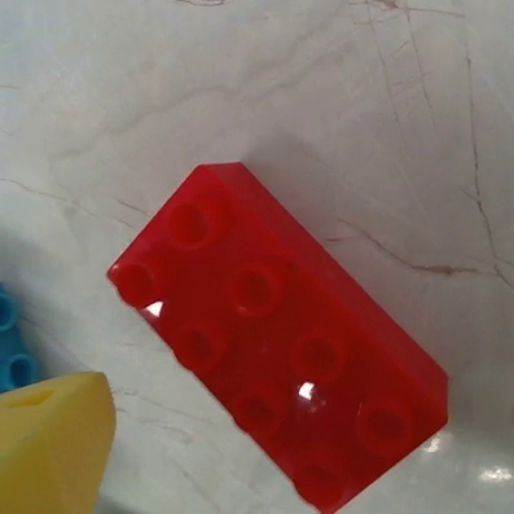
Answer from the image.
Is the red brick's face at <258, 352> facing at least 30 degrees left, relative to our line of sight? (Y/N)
N
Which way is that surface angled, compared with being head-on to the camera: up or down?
down
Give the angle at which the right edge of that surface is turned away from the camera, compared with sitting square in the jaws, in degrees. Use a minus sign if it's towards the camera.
-13
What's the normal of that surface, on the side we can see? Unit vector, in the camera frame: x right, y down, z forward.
(-0.33, 0.18, -0.93)
